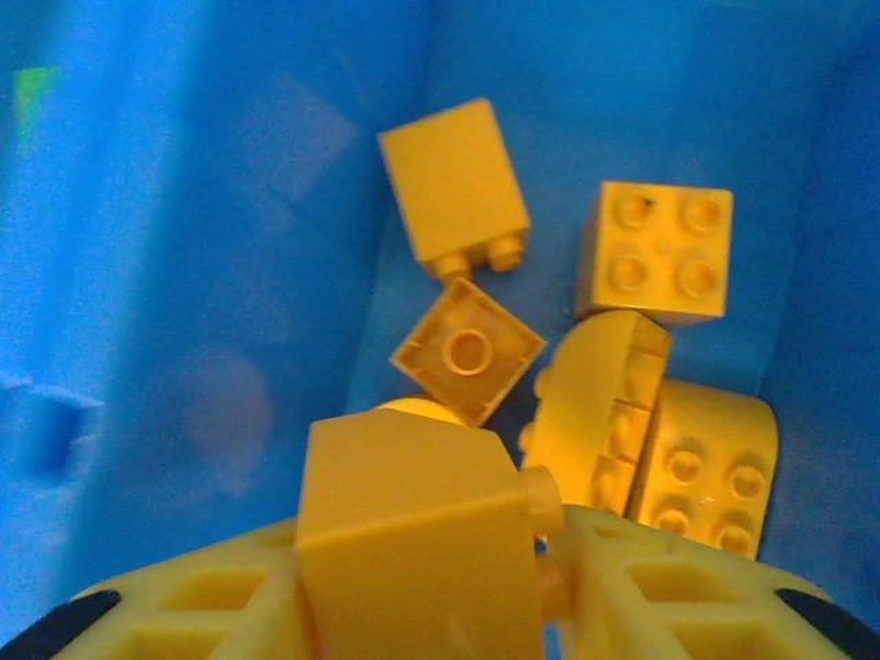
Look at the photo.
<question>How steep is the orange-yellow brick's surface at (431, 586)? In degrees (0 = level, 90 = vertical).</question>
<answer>23°</answer>
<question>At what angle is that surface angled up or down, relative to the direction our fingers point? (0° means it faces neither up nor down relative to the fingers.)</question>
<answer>up by 12°</answer>
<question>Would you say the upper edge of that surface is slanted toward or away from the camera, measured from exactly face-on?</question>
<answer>toward the camera</answer>
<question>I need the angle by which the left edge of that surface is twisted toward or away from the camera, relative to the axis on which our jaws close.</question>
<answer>toward the camera by 9°</answer>
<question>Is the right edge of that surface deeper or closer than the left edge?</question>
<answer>deeper</answer>
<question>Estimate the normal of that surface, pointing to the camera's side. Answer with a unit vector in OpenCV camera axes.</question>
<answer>x=0.15, y=0.21, z=-0.96</answer>
